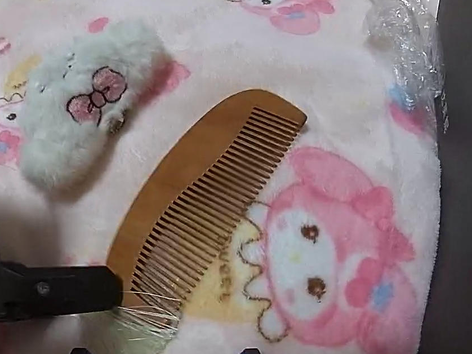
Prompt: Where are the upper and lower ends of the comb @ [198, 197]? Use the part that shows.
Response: [276, 92] and [121, 304]

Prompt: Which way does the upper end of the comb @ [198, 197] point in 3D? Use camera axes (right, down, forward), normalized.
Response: x=0.55, y=-0.76, z=0.34

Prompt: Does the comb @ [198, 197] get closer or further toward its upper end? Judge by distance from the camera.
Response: Further.

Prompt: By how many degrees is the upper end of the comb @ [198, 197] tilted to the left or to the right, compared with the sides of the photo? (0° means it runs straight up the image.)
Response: 36 deg right.

